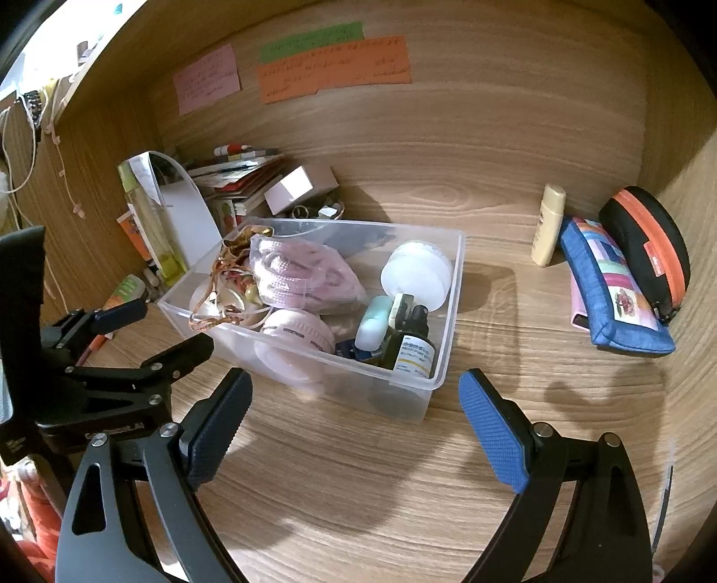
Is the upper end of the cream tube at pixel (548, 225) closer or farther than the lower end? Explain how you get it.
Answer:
Ends: upper (556, 185); lower (538, 265)
Axis, lower to upper (right, down, forward): (-0.15, -0.74, -0.65)
Result: closer
